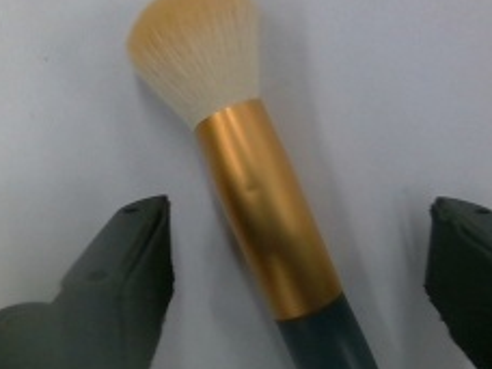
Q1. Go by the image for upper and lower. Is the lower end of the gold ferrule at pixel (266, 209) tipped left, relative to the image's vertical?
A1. No

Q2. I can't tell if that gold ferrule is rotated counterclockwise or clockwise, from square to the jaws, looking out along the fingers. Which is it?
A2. Counterclockwise

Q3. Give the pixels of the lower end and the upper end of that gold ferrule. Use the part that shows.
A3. (307, 313) and (226, 107)

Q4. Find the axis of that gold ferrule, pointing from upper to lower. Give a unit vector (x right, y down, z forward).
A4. (0.37, 0.93, 0.03)

